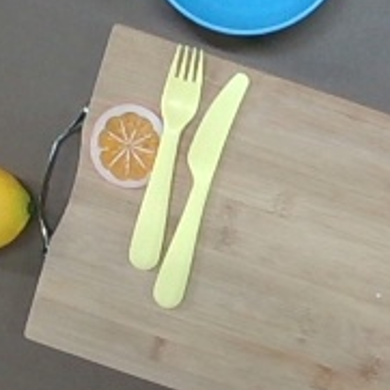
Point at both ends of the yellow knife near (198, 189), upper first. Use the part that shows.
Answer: (231, 70) and (165, 307)
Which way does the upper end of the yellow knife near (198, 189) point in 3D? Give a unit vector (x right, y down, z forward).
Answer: [0.27, -0.96, -0.13]
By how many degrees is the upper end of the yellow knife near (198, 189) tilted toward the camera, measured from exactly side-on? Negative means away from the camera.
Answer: 7
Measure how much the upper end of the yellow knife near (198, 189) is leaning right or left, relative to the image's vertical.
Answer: 15 deg right.
